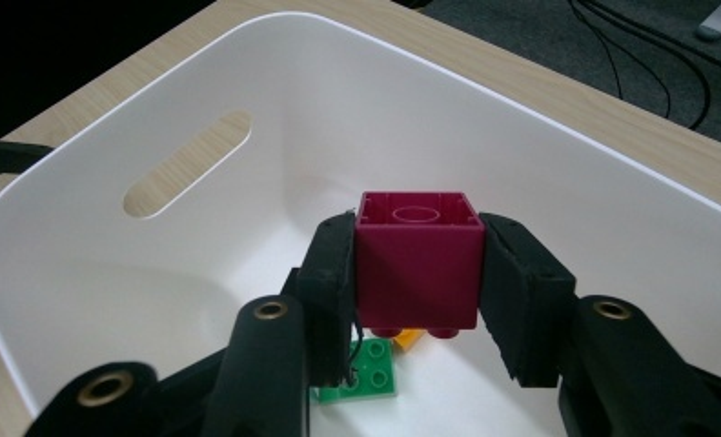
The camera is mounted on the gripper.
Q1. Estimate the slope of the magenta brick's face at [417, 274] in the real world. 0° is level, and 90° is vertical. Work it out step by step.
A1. Normal (right, down, forward): [-0.09, 0.25, -0.96]
Up: [-0.12, -0.51, -0.85]
Result: 45 deg

